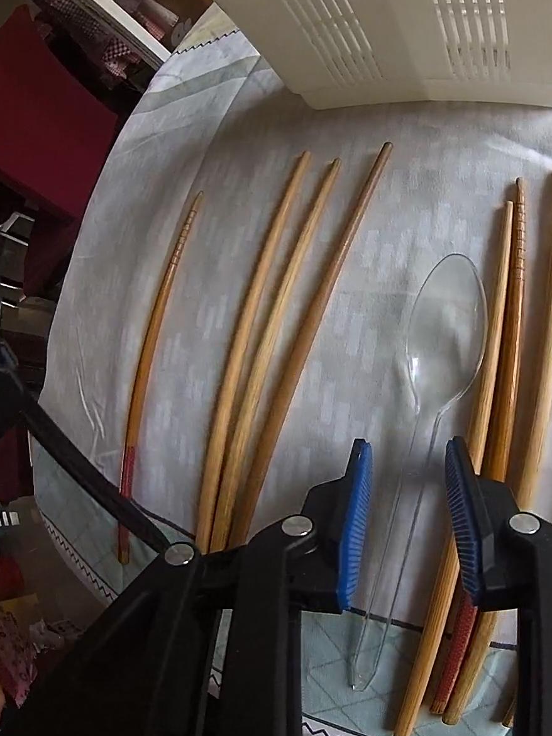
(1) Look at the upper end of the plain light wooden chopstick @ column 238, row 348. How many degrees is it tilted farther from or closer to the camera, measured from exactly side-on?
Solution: 3° closer to the camera
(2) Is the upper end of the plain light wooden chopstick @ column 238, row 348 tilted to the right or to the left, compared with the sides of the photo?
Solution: to the right
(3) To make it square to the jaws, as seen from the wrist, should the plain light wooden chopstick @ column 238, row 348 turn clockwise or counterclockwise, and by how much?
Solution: turn it 16° counterclockwise
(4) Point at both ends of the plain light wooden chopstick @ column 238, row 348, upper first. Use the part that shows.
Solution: column 307, row 151 and column 201, row 552
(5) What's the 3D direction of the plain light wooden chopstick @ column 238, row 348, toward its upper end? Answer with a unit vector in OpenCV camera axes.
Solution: [0.26, -0.96, -0.06]
